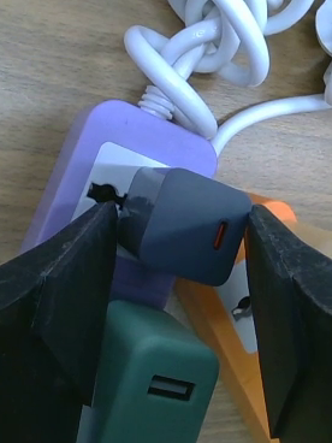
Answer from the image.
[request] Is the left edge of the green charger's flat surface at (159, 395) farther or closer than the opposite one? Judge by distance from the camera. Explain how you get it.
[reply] Normal (right, down, forward): [0.30, 0.18, -0.94]
Result: Closer.
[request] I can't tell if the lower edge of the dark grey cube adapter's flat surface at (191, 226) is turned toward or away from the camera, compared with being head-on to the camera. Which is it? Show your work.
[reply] Normal (right, down, forward): [0.29, 0.20, -0.94]
Result: Away from the camera.
